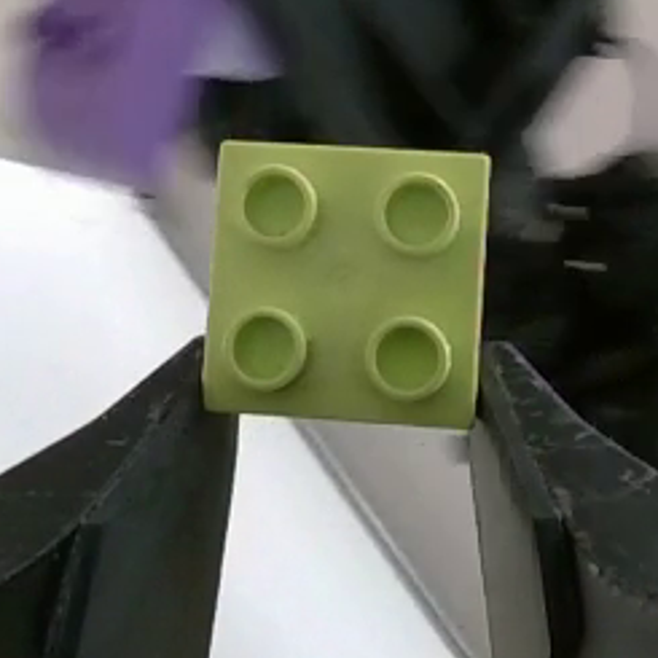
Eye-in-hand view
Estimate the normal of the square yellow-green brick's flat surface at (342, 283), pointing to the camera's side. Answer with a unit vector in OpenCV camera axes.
x=-0.16, y=0.06, z=-0.99
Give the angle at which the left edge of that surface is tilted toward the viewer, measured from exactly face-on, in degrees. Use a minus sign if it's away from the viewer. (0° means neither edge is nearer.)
-8
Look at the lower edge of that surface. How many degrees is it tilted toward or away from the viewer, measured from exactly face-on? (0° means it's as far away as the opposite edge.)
Away from the viewer by 1 degree
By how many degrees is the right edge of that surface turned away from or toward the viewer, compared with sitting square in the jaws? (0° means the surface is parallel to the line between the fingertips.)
Toward the viewer by 6 degrees
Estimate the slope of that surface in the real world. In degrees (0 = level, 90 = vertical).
78 degrees
